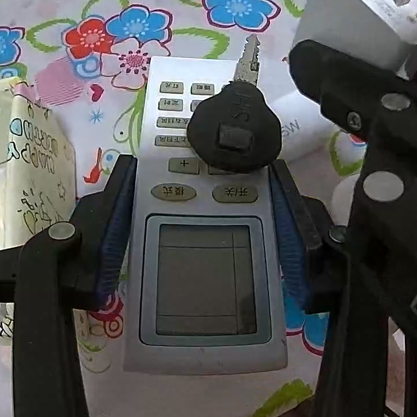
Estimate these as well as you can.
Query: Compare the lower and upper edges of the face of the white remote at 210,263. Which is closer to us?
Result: lower
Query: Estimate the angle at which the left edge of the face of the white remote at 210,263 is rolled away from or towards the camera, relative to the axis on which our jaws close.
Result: 3° towards
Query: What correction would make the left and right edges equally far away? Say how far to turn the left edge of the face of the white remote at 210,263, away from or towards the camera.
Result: turn it 6° away from the camera
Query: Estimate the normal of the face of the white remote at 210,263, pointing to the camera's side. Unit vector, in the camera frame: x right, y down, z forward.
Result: x=0.09, y=-0.37, z=-0.92
